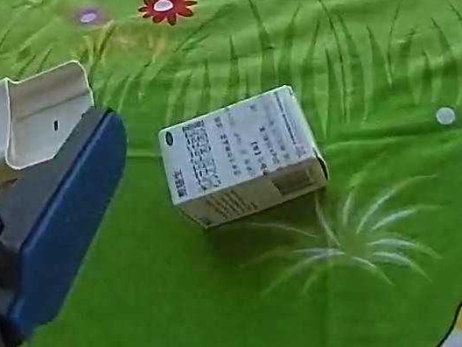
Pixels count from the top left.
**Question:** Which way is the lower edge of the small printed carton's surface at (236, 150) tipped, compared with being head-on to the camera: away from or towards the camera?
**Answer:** Towards the camera.

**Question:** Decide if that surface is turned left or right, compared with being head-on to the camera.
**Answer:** Left.

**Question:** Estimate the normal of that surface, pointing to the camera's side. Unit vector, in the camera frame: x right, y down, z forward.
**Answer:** x=-0.29, y=-0.34, z=-0.90

